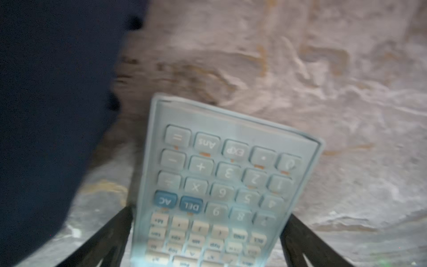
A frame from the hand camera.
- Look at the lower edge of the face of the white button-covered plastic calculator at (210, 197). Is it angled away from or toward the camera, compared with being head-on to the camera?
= away
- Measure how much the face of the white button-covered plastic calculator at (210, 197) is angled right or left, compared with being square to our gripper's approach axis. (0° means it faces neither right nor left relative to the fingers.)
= 0°
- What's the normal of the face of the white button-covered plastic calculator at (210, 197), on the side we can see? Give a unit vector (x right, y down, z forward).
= [0.08, 0.30, -0.95]
